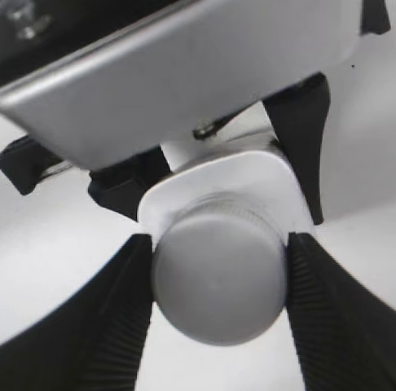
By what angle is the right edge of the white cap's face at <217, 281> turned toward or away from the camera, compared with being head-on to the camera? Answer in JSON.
{"direction": "toward", "degrees": 8}
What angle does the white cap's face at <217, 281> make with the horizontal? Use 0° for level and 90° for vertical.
2 degrees
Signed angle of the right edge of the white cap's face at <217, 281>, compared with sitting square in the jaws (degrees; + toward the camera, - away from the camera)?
8
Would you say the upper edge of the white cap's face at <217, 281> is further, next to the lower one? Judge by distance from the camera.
no
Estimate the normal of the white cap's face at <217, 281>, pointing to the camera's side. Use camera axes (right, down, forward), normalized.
(-0.17, 0.20, -0.96)
